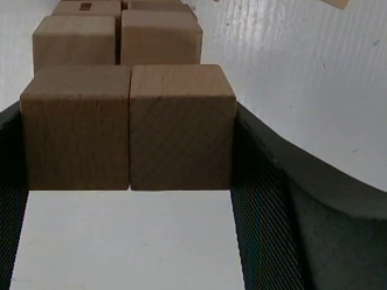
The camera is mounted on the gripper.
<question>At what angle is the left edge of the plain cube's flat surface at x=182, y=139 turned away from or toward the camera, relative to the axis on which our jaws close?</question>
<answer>toward by 3°</answer>
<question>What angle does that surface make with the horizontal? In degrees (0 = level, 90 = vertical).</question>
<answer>3°</answer>
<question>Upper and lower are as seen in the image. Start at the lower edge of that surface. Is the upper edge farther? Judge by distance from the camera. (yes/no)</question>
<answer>no</answer>
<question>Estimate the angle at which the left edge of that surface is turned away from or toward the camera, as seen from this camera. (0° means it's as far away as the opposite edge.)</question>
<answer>toward by 6°</answer>
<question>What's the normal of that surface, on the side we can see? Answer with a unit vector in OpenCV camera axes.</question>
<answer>[0.12, 0.43, -0.89]</answer>
